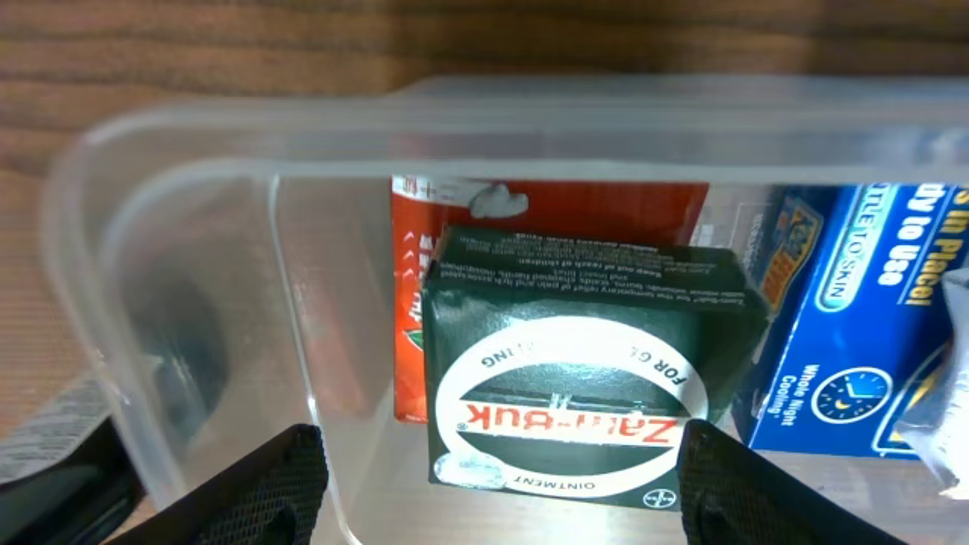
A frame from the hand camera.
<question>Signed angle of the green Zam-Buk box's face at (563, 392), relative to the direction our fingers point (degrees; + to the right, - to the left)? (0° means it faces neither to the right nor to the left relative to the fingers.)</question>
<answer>-4</answer>
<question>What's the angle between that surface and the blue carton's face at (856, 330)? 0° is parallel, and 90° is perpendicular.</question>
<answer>4°</answer>
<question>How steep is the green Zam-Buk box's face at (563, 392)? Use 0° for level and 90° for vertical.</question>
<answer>3°</answer>
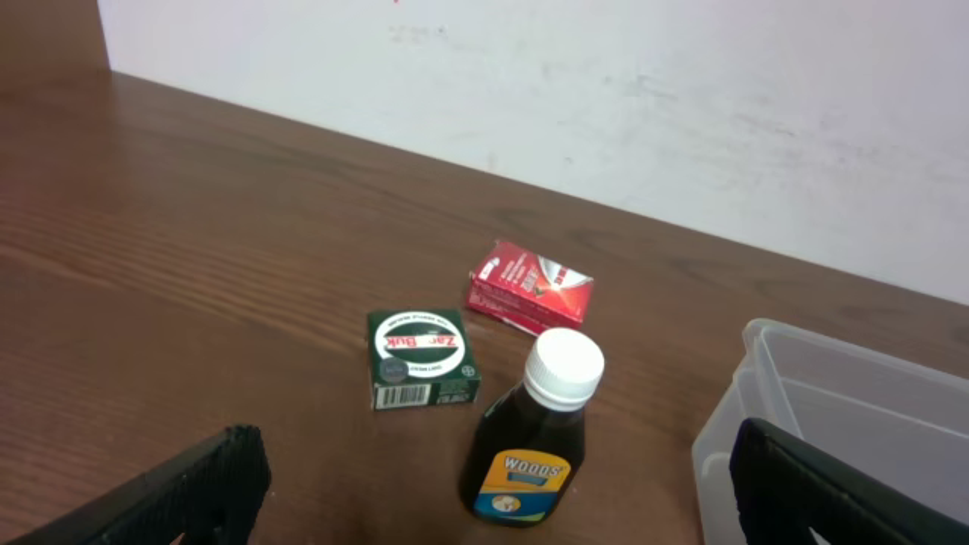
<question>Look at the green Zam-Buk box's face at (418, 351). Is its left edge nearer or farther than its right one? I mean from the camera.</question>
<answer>nearer</answer>
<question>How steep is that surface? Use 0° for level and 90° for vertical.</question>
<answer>5°</answer>
